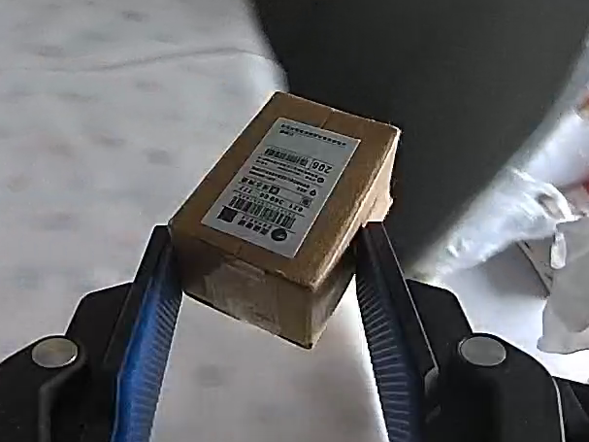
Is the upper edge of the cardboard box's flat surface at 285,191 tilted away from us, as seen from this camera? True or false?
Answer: True.
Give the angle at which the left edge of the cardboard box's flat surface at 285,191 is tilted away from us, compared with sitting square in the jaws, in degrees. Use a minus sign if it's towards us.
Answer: 4
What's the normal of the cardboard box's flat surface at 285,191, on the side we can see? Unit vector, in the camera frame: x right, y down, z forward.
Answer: x=-0.01, y=-0.59, z=-0.81
